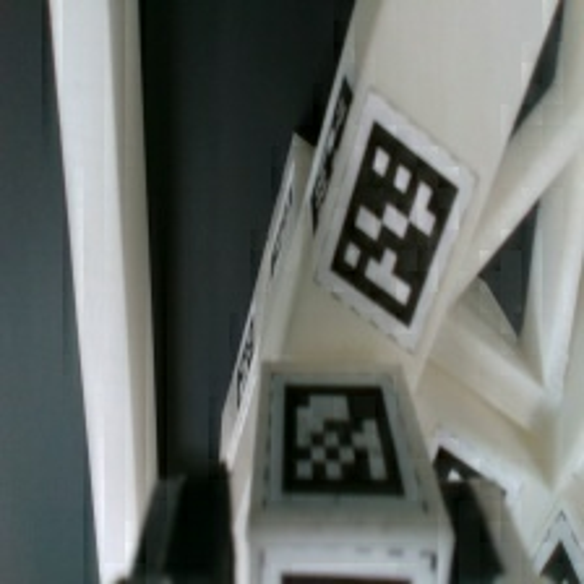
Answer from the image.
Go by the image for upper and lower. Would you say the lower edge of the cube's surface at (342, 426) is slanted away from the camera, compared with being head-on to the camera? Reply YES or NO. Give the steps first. Normal (right, down, forward): (-0.01, -0.92, -0.39)
Result: NO
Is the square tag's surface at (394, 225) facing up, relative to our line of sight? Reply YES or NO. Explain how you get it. Normal (right, down, forward): (0.01, 0.43, -0.90)
Result: NO
